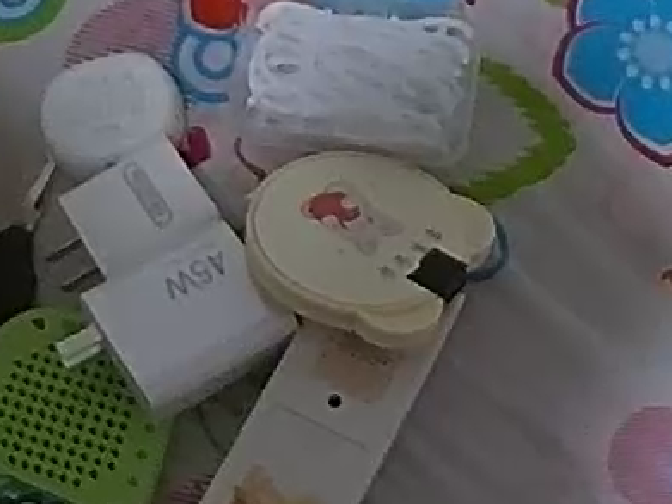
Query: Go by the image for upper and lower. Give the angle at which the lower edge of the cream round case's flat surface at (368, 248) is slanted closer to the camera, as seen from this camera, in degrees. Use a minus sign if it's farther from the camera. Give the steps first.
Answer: Normal (right, down, forward): [0.10, -0.66, -0.75]
Result: 42
